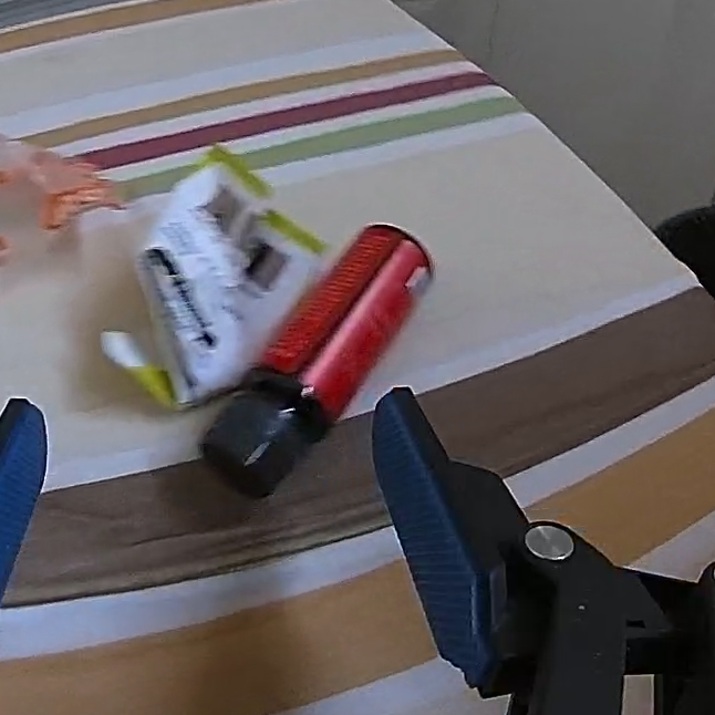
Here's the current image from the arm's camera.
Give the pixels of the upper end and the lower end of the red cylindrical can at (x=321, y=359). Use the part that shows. (x=407, y=233) and (x=230, y=482)
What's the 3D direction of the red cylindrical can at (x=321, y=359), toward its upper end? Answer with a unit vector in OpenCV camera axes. x=0.49, y=-0.74, z=0.46
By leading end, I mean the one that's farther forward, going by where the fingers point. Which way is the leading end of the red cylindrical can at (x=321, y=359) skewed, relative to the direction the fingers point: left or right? Right.
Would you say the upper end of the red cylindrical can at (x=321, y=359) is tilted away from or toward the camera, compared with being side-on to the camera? Away.
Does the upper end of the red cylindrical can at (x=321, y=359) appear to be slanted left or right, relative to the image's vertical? Right.
